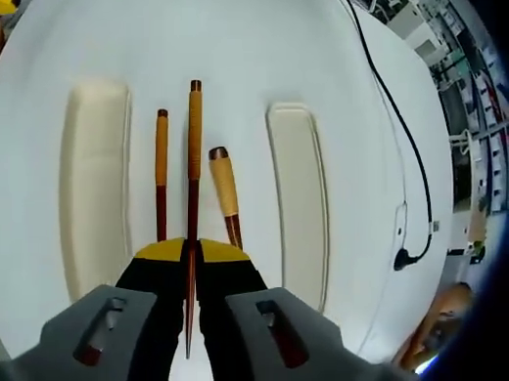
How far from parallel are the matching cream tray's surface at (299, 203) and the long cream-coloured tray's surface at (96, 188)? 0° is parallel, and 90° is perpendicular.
1 degree
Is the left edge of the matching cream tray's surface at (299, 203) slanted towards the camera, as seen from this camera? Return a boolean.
true
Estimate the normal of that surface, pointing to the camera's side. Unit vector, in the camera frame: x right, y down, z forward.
[0.39, -0.01, -0.92]
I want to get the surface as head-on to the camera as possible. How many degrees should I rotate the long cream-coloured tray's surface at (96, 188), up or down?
turn it 2 degrees down
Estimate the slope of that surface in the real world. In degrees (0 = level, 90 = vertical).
1 degree
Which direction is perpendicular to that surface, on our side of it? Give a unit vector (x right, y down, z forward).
[0.38, -0.02, -0.92]
